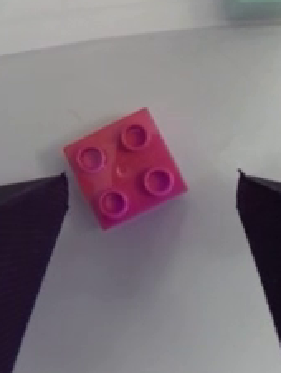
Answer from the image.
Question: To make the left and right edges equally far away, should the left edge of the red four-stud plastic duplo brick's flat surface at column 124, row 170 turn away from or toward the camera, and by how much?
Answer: turn it 7 deg toward the camera

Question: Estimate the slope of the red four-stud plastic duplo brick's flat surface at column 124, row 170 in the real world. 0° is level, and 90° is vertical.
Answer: 3 deg

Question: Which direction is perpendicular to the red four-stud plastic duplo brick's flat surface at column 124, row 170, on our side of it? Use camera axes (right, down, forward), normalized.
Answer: (-0.08, 0.03, -1.00)

